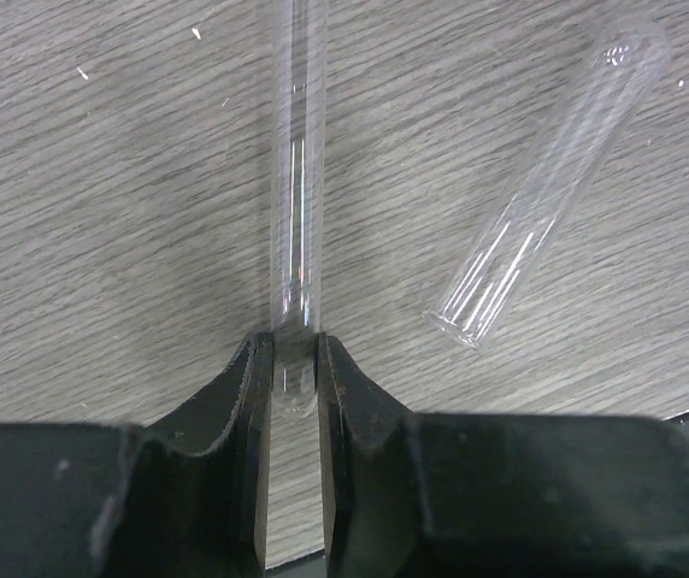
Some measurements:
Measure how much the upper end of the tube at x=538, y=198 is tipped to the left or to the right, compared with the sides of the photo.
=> 32 degrees right
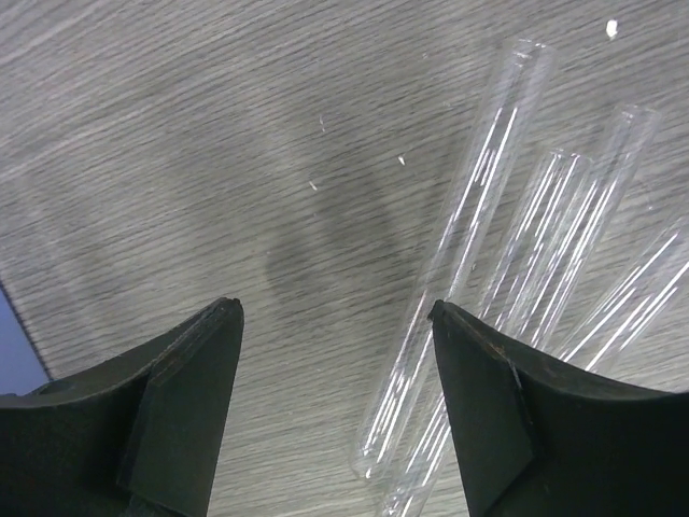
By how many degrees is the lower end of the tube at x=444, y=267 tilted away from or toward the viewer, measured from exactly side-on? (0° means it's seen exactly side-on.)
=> 16 degrees away
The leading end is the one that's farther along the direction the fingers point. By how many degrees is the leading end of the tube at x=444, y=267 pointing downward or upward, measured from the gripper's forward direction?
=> 57 degrees up
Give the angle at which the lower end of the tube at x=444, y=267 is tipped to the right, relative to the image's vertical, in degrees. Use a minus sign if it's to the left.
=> -22
